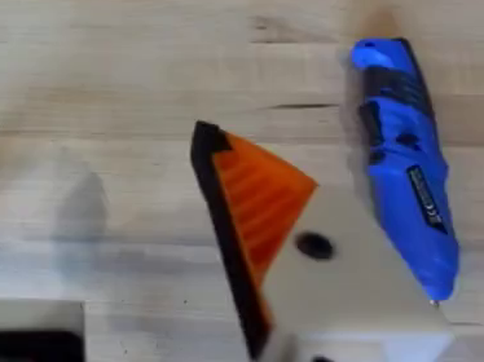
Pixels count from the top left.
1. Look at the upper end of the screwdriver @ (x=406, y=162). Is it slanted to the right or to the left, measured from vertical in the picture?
Left.
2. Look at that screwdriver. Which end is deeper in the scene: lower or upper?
Upper.
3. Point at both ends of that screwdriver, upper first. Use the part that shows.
(x=380, y=34) and (x=435, y=303)
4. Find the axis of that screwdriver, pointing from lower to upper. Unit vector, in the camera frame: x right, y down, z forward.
(-0.08, -0.99, 0.14)
